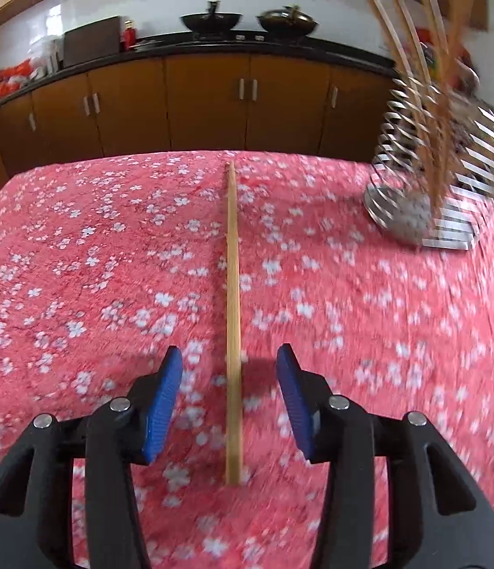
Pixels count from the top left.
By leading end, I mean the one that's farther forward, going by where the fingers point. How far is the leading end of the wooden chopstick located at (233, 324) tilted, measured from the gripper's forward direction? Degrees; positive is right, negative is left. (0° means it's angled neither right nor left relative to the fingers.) 0
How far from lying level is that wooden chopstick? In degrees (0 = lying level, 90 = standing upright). 0°
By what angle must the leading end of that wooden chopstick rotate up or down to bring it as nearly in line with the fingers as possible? turn it 36° down
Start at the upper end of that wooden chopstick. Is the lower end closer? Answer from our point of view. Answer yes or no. yes
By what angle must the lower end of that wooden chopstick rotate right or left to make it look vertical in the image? turn it 1° left
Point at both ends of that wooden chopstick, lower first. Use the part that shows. (235, 485) and (231, 161)
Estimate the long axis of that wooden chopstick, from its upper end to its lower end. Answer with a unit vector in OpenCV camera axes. (0.04, 0.78, -0.62)
